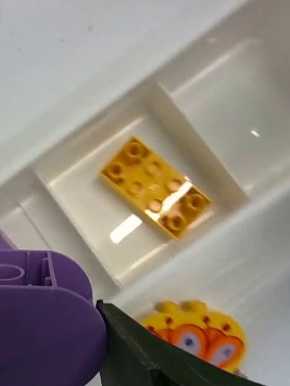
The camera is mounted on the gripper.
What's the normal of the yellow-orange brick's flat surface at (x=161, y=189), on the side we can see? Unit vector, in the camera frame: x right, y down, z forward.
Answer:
(0.07, -0.17, -0.98)
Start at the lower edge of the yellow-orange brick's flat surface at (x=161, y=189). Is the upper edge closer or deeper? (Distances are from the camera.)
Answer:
Deeper.
